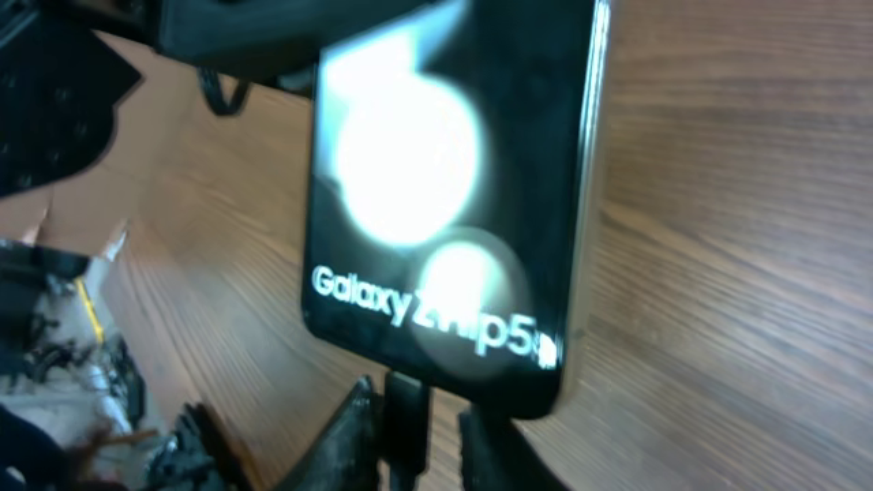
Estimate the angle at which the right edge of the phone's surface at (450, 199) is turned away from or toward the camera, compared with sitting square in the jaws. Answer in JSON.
{"direction": "toward", "degrees": 34}
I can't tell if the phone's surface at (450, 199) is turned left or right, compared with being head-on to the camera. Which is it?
left
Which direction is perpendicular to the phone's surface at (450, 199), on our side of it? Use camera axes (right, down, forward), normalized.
[-0.56, 0.01, -0.83]
